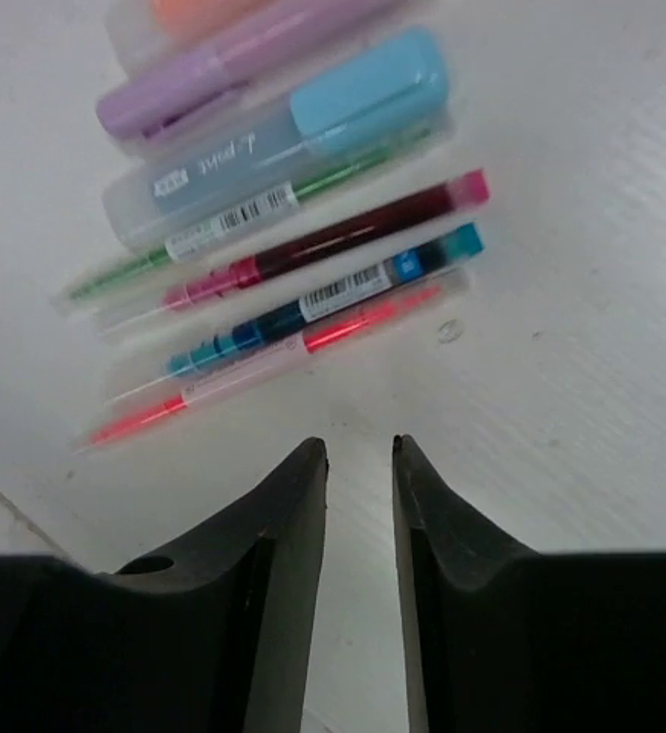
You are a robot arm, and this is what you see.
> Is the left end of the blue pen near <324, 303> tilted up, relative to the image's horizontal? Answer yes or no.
No
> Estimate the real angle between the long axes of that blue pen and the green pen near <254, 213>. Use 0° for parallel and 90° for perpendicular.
3°
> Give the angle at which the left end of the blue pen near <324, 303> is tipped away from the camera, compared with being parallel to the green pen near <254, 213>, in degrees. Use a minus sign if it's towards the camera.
-2
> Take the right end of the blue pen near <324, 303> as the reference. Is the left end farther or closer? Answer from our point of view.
Farther
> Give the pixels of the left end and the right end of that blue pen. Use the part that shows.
<167, 372> and <479, 235>
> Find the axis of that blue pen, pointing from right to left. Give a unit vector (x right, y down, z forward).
(-0.88, 0.36, 0.32)
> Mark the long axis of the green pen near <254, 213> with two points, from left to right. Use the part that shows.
<66, 300> and <435, 130>
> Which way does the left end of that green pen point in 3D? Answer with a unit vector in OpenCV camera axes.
(-0.88, 0.32, 0.34)
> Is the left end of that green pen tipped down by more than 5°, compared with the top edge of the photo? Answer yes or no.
Yes
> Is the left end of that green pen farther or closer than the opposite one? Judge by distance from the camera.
Farther
